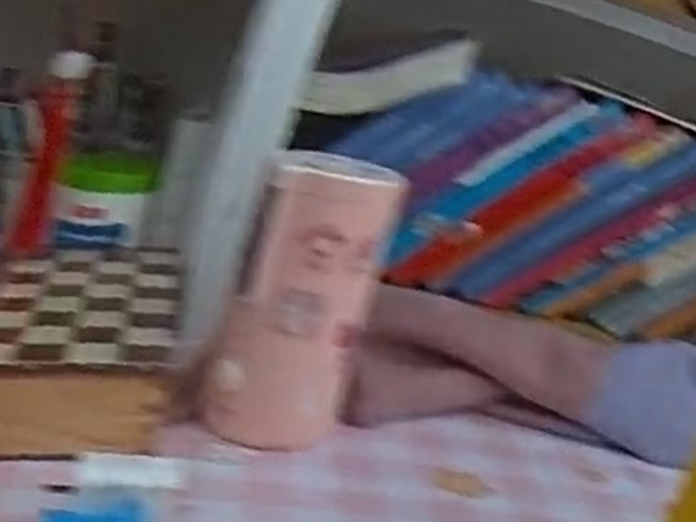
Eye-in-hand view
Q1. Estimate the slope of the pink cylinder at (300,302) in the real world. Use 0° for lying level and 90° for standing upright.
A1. 89°.

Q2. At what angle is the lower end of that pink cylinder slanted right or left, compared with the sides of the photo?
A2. 16° left.

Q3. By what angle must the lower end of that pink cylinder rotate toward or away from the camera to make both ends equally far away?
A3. Turn it 15° toward the camera.

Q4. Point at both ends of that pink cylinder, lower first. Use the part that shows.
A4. (262,449) and (346,157)

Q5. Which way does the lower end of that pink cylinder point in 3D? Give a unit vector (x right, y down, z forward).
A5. [-0.25, 0.95, 0.21]

